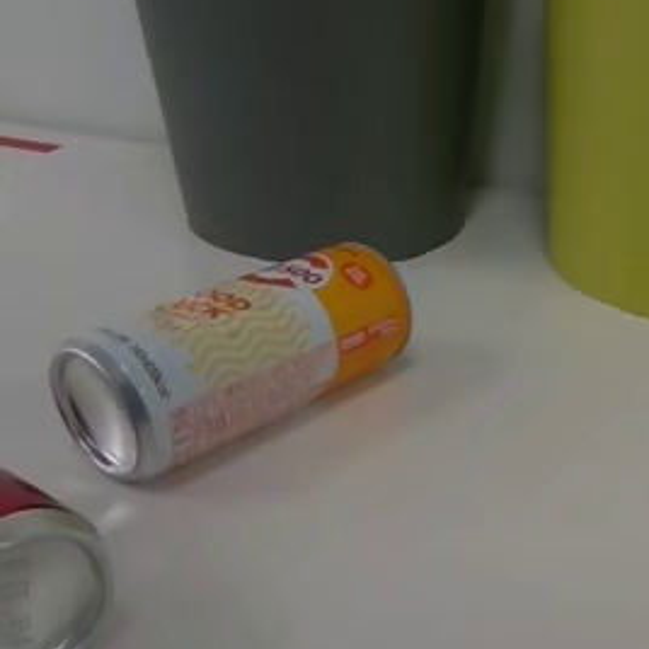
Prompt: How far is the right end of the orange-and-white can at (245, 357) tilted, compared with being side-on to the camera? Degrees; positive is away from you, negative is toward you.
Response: 34

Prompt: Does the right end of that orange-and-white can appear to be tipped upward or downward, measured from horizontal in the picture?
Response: Up.

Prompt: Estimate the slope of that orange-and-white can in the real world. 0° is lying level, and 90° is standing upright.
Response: 1°.

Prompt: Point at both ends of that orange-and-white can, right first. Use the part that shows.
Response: (405, 288) and (72, 432)

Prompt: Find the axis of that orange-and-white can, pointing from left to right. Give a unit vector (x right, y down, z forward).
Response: (0.72, -0.33, 0.61)

